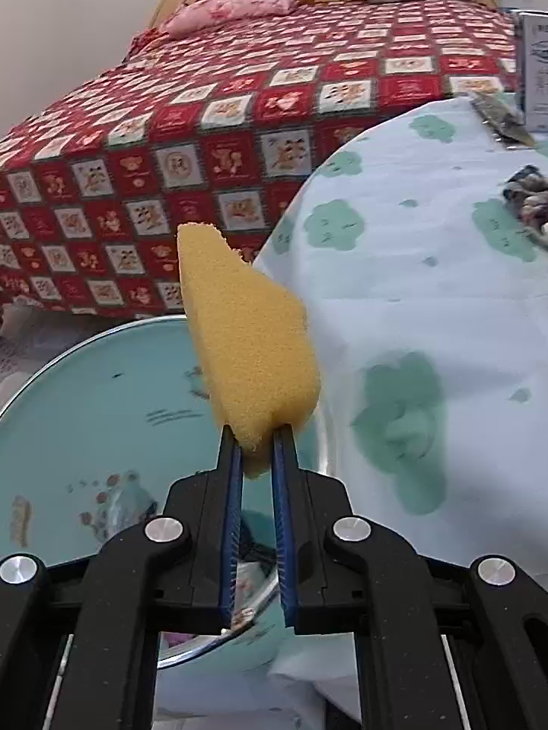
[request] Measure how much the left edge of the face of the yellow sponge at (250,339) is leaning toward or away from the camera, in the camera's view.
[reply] toward by 12 deg
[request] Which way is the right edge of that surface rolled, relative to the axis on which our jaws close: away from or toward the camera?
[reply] away
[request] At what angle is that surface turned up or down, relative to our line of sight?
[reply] up by 43 deg
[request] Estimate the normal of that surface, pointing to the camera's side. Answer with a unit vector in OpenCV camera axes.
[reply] x=0.19, y=-0.63, z=-0.75
